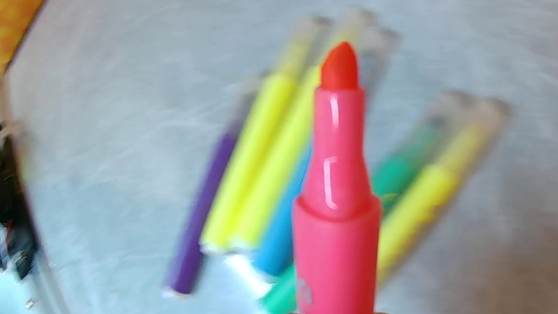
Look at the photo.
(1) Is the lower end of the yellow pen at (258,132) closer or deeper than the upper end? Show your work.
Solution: Ends: lower (205,252); upper (316,13)
Axis, upper to lower (right, down, forward): [-0.41, 0.91, -0.11]
Result: Closer.
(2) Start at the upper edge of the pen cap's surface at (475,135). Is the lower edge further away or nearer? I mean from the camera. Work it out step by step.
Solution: Normal (right, down, forward): [-0.43, -0.24, -0.87]
Result: Nearer.
